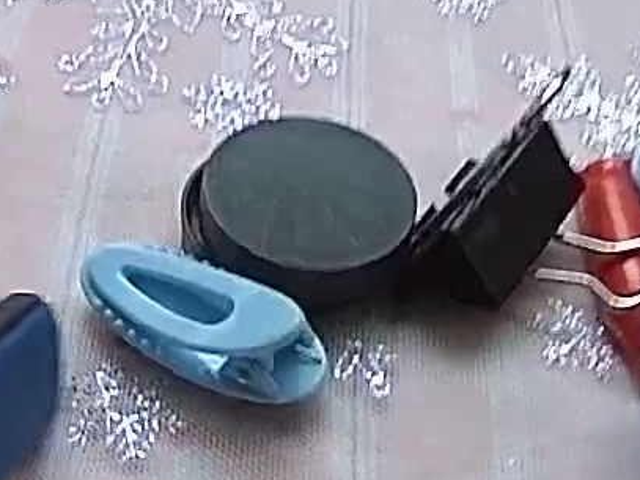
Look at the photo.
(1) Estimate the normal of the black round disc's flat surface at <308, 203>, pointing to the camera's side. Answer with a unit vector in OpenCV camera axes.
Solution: [0.04, -0.65, -0.76]
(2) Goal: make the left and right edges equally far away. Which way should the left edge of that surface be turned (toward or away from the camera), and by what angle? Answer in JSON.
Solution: {"turn": "away", "degrees": 3}
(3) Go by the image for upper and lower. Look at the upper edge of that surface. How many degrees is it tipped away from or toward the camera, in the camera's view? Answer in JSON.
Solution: {"direction": "away", "degrees": 43}
